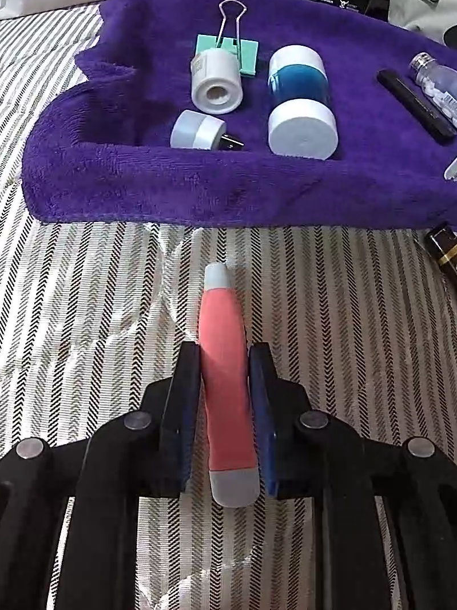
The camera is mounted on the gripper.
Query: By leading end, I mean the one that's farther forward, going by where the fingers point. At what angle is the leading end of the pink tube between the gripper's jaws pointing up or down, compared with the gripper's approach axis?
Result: Up by 50°
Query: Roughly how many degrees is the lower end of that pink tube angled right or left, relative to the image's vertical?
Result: Right by 5°
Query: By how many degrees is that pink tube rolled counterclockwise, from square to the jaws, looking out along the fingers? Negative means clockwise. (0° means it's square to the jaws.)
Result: 7
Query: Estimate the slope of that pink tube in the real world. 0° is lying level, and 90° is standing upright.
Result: 0°
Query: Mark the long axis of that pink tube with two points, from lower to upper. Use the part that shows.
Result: [238, 507] and [216, 263]
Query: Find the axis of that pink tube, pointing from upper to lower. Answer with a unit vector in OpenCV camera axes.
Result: [0.09, 0.95, -0.31]
